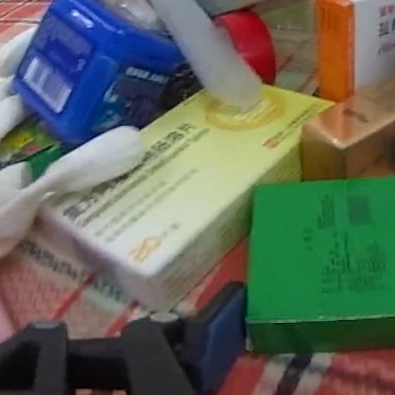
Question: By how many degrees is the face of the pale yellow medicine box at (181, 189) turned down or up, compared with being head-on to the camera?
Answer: Up by 52 degrees

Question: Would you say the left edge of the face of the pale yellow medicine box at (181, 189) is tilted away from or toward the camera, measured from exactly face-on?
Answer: Away

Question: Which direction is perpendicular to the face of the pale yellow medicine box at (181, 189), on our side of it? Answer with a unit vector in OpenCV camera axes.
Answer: x=-0.16, y=-0.77, z=-0.62

